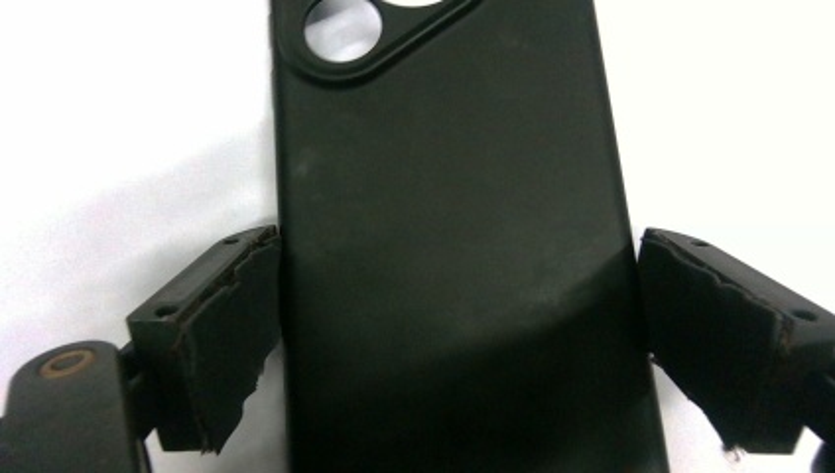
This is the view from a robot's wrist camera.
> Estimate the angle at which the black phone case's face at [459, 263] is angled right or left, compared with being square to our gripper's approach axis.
1 deg left
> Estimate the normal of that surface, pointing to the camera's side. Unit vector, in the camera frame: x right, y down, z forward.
(-0.02, -0.09, -1.00)
